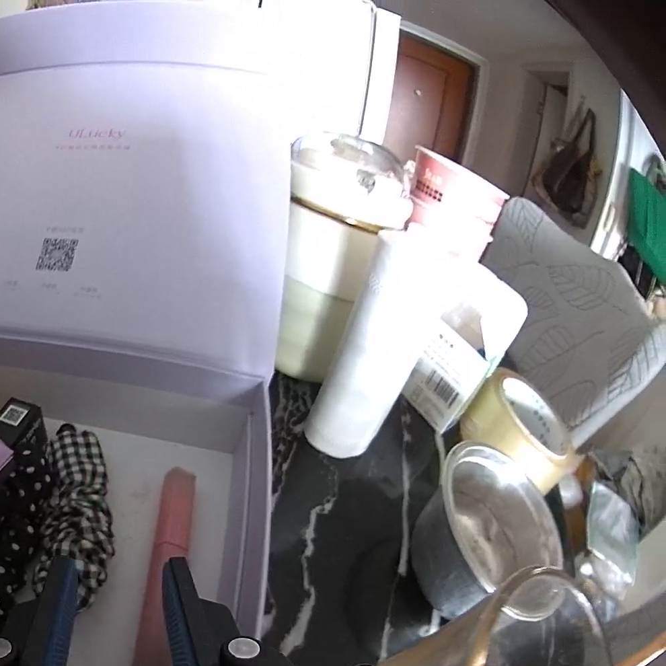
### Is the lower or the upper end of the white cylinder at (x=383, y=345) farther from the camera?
The lower end.

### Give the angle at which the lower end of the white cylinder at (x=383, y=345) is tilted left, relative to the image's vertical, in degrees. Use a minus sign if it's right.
26

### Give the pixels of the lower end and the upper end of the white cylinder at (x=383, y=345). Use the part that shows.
(x=323, y=452) and (x=431, y=235)

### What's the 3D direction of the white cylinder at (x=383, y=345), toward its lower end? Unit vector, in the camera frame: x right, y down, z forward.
x=-0.37, y=0.81, z=0.47

